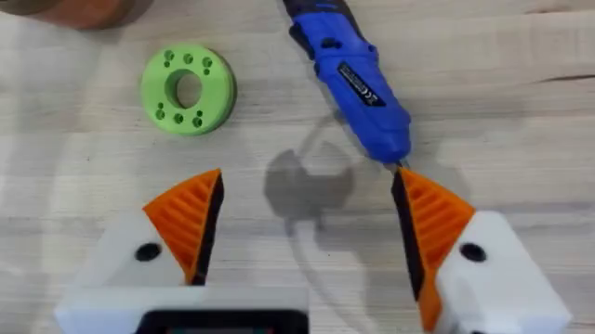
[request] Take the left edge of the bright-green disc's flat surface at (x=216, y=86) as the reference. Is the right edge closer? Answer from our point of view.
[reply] Yes.
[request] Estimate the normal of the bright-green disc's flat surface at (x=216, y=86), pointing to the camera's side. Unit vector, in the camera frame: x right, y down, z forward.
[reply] (-0.14, 0.08, -0.99)
